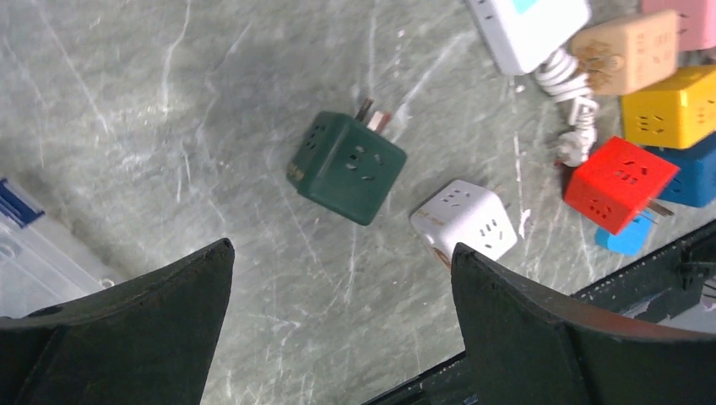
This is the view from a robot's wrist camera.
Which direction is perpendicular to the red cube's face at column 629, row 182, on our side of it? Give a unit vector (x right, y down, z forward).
[-0.30, -0.50, -0.81]
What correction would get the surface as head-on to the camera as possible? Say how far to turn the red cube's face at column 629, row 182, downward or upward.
turn it downward by 34 degrees
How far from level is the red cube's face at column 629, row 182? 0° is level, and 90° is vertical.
60 degrees
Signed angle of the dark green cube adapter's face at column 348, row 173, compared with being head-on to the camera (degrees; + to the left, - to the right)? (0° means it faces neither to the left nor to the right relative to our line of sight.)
-21
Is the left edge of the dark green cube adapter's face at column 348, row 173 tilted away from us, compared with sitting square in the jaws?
no
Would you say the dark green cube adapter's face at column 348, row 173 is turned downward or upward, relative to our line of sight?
downward
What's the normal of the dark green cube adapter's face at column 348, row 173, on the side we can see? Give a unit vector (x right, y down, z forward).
[0.37, 0.23, -0.90]
